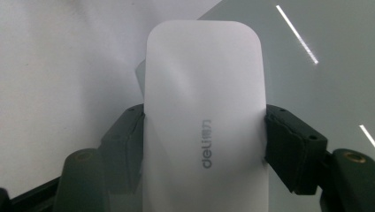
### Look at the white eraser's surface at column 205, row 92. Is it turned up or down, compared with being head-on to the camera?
up

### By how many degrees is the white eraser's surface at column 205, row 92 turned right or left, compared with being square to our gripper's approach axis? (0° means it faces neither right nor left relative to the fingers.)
1 degree right

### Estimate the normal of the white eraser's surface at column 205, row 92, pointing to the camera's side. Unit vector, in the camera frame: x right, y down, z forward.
[0.03, -0.22, -0.98]

